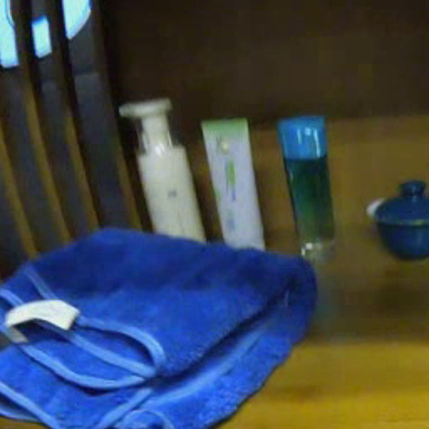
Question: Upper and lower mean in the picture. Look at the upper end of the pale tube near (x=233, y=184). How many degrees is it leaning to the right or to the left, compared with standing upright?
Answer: 4 degrees right.

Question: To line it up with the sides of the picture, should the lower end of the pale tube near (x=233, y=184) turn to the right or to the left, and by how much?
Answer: Turn it 9 degrees left.

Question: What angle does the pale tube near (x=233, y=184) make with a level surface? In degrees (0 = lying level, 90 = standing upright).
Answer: 82 degrees.

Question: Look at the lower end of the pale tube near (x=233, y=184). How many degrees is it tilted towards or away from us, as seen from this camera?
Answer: 8 degrees away.

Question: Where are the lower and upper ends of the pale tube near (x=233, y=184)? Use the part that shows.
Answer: (x=245, y=251) and (x=223, y=118)

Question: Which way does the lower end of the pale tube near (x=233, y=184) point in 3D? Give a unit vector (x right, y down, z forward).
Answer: x=0.18, y=0.97, z=0.19

